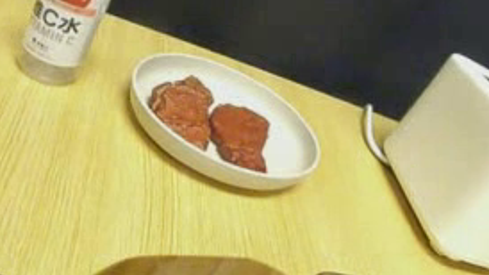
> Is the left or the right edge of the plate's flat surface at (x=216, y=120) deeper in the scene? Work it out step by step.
Normal (right, down, forward): (0.48, -0.72, -0.49)
Result: right
